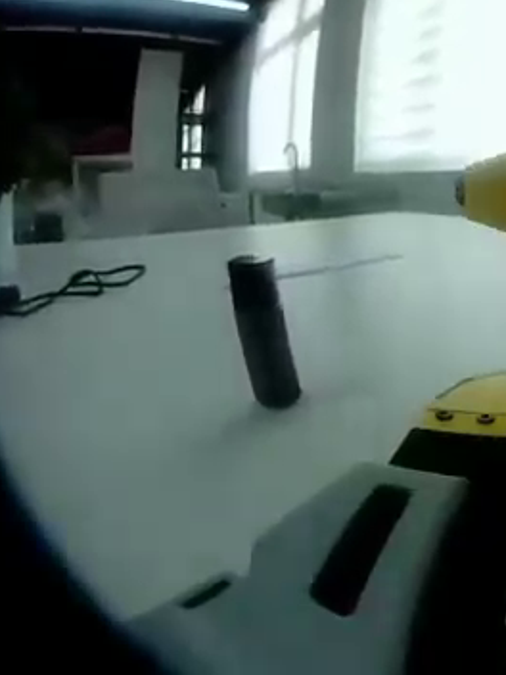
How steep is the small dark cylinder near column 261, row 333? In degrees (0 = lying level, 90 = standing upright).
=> 89 deg
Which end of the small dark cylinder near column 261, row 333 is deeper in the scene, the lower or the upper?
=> the lower end
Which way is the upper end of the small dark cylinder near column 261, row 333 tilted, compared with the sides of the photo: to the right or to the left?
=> to the left
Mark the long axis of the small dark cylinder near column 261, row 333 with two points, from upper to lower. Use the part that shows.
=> column 249, row 256 and column 281, row 408
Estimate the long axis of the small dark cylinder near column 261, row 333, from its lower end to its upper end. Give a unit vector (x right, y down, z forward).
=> x=-0.17, y=-0.92, z=-0.37
